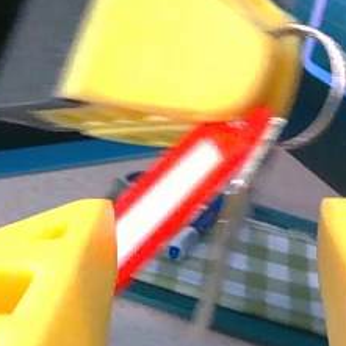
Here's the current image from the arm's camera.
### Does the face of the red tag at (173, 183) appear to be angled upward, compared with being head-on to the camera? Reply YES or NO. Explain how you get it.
Normal (right, down, forward): [-0.56, -0.58, -0.59]
Result: YES

